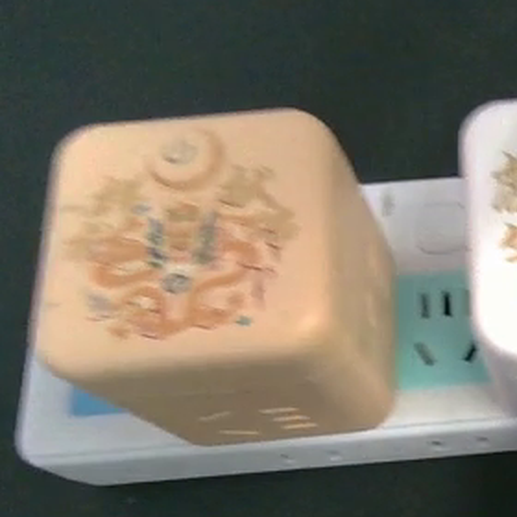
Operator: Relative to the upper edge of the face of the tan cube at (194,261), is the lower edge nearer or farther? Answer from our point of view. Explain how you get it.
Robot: Normal (right, down, forward): [-0.35, -0.48, -0.80]
Result: Nearer
